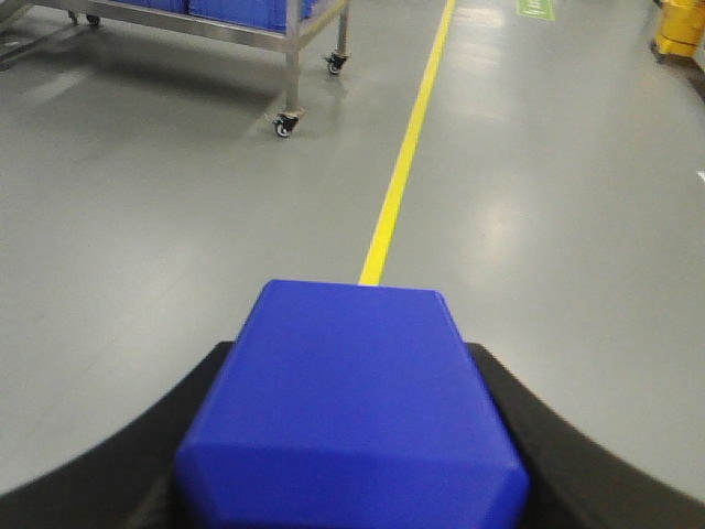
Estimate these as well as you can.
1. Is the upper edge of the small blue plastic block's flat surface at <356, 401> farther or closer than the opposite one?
farther
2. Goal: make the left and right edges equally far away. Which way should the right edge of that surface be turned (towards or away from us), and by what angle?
turn it 5° towards us
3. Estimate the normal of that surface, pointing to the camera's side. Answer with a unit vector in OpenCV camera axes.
[0.05, -0.93, -0.37]
